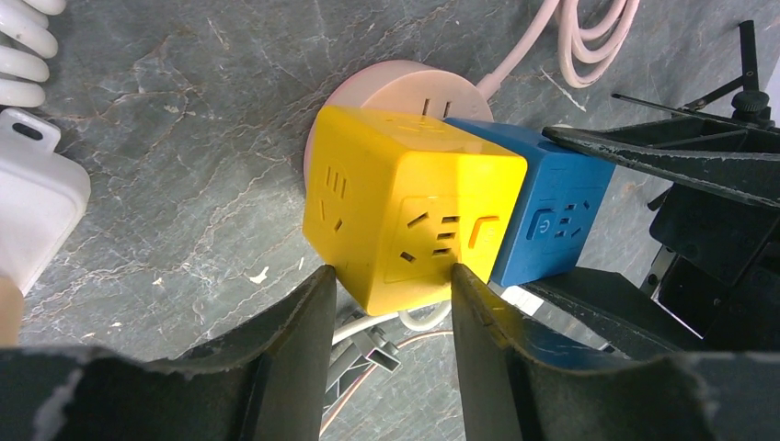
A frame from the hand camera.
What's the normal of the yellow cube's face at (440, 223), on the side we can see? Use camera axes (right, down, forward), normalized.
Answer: (0.51, 0.40, -0.76)
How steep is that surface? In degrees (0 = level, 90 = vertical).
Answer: 2 deg.
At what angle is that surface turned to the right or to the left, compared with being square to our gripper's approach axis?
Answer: Right by 33 deg.
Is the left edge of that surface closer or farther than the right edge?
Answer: Closer.
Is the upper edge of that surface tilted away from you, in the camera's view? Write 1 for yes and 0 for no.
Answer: 0
